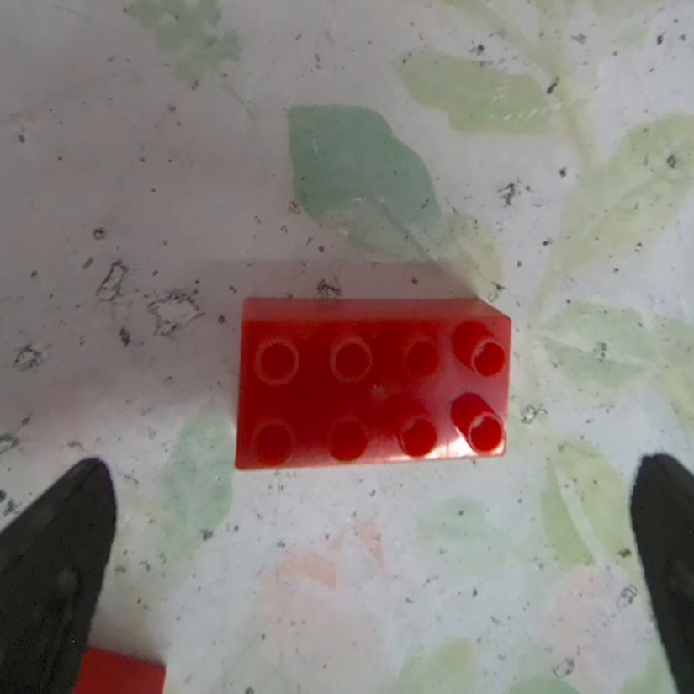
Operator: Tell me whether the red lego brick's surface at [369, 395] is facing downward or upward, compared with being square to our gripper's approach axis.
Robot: up
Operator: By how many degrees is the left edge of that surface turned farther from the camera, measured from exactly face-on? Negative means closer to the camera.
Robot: -12
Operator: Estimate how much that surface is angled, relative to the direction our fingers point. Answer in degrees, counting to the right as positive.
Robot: 15
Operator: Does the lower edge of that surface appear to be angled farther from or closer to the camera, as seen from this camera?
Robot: farther
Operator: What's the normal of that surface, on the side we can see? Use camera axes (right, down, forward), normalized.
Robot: x=0.16, y=0.17, z=-0.97
